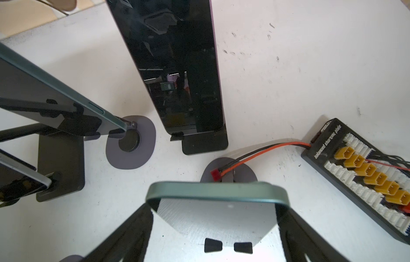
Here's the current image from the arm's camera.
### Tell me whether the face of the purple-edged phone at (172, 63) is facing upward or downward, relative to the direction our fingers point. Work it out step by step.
Normal (right, down, forward): x=0.00, y=0.69, z=-0.72
Fingers: x=0.05, y=-0.47, z=0.88
Result: Down

